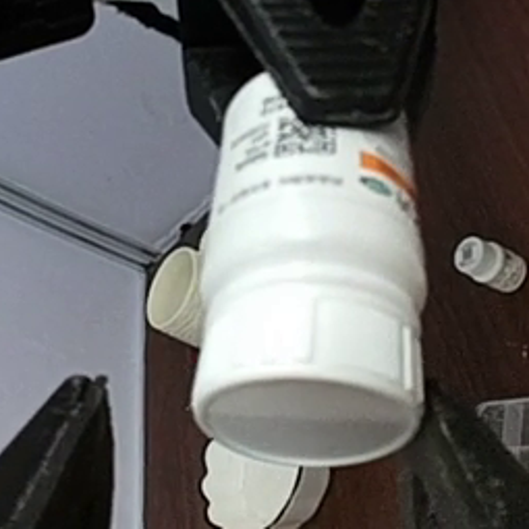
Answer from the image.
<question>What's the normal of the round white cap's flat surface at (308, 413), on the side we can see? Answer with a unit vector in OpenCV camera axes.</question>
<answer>x=-0.11, y=0.74, z=-0.66</answer>
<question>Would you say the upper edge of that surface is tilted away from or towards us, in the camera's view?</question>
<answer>towards</answer>
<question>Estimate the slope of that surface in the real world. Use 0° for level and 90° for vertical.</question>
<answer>79 deg</answer>
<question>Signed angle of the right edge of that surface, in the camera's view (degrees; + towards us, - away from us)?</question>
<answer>7</answer>
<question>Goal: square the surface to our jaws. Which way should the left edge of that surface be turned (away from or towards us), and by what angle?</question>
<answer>turn it towards us by 7 deg</answer>
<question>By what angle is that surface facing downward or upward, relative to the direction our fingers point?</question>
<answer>down by 6 deg</answer>
